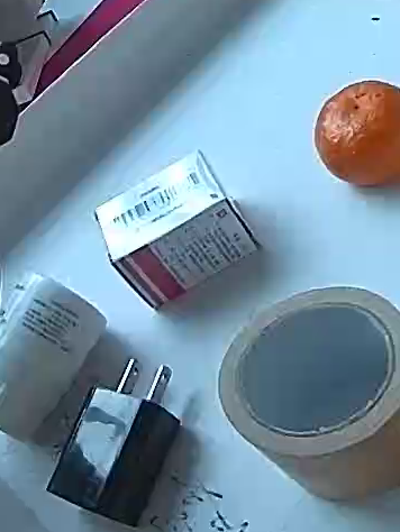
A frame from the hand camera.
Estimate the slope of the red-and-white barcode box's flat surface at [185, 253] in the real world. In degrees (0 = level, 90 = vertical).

88°.

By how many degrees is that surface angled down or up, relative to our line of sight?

Down by 41°.

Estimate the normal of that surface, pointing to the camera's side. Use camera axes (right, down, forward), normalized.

[0.30, 0.64, -0.71]

